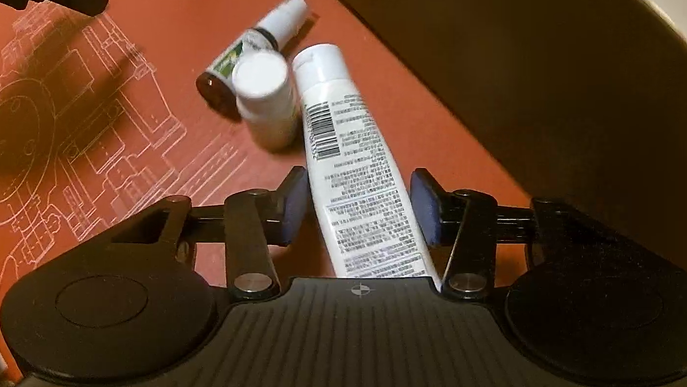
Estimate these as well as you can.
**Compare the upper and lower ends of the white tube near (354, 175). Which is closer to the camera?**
lower

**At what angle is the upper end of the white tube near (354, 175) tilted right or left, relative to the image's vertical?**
18 degrees left

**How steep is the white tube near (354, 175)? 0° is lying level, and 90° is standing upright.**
11 degrees

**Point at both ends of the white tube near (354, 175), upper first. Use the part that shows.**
(313, 45) and (397, 302)

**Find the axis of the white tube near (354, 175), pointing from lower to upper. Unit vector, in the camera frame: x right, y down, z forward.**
x=-0.25, y=-0.86, z=0.45

